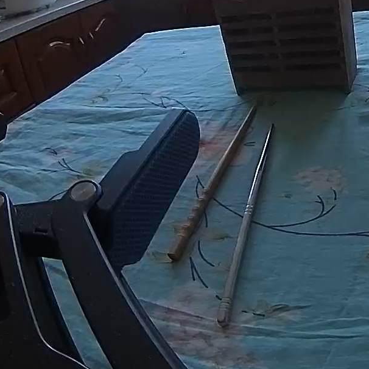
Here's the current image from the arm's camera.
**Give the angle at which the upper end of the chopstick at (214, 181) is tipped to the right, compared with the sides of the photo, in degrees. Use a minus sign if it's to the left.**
29

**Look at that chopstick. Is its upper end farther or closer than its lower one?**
Farther.

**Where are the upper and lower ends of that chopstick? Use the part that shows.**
(258, 101) and (172, 260)

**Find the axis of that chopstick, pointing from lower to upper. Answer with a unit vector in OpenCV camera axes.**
[0.42, -0.63, 0.65]

